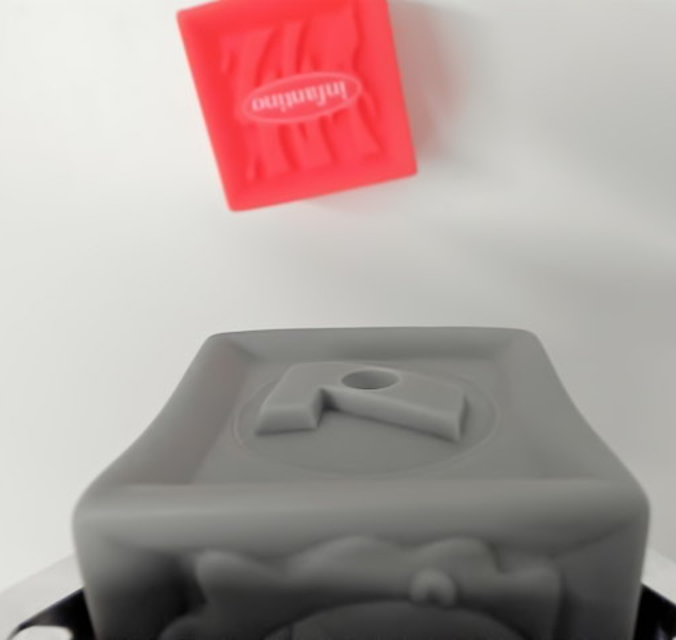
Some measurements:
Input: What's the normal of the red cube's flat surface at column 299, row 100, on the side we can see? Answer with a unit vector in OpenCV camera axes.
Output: x=-0.06, y=0.30, z=-0.95
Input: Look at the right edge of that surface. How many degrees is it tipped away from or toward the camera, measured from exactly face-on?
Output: 6 degrees toward
